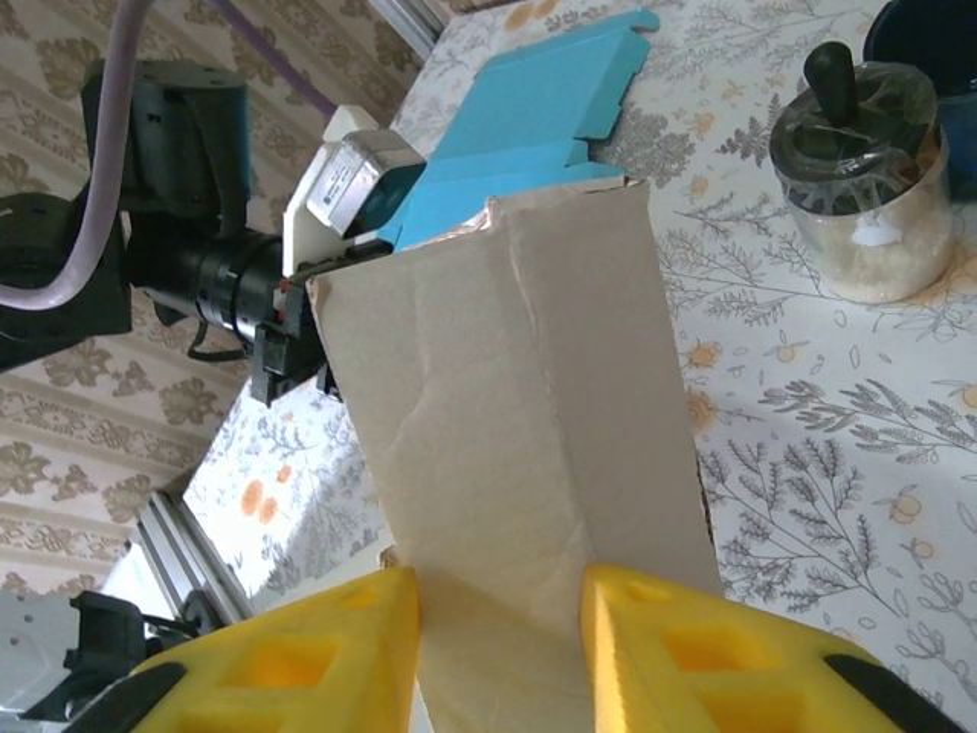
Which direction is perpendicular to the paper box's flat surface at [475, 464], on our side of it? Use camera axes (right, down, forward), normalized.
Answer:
x=-0.14, y=0.18, z=-0.97
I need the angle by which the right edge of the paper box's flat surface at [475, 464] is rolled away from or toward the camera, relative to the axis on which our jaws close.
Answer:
8° toward the camera
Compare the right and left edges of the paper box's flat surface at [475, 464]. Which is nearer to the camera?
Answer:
the right edge
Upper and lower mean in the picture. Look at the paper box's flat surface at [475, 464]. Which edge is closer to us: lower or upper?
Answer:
the upper edge
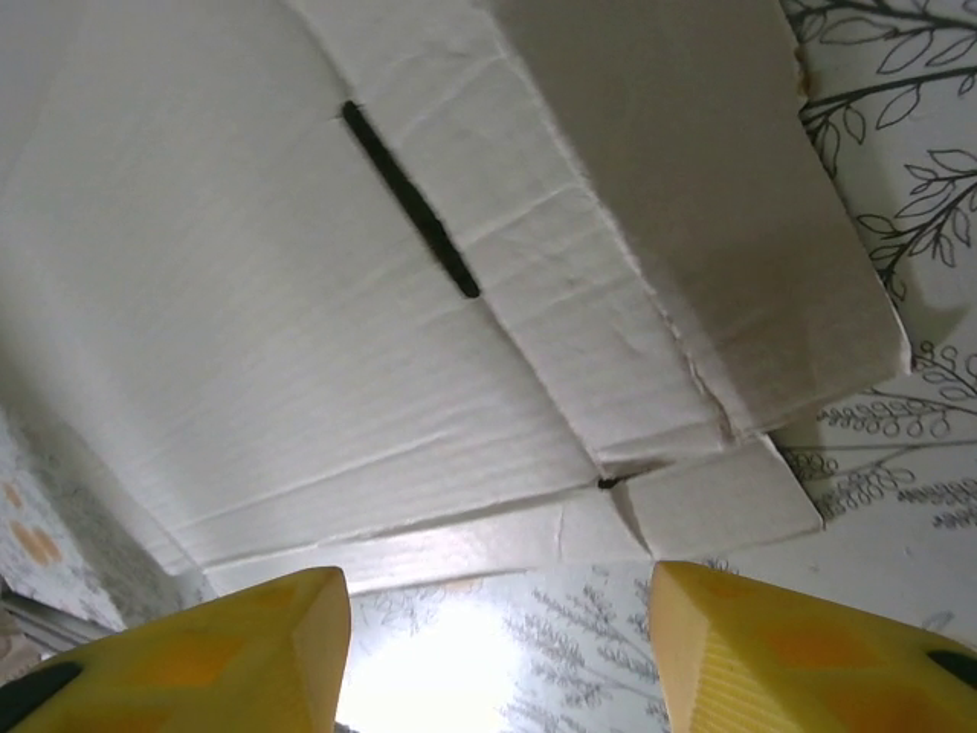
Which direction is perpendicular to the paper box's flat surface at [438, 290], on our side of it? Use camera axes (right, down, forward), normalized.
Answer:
x=-0.50, y=0.43, z=-0.75
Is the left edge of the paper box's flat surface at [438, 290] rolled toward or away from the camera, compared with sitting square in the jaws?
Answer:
away from the camera
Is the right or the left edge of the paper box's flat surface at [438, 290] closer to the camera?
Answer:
the right edge
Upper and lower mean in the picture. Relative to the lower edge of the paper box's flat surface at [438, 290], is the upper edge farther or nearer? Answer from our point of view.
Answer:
nearer
